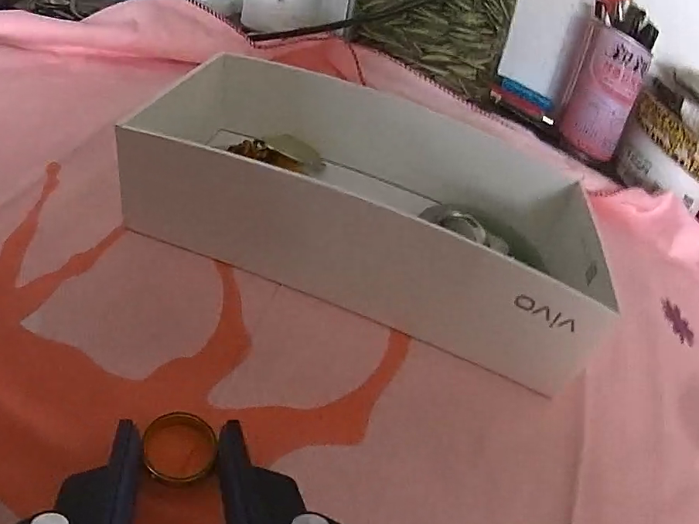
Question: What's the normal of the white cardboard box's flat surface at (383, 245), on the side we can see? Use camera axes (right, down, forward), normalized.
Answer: [-0.23, 0.59, -0.77]

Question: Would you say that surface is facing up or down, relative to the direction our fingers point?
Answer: down

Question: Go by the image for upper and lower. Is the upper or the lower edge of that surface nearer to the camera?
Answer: upper

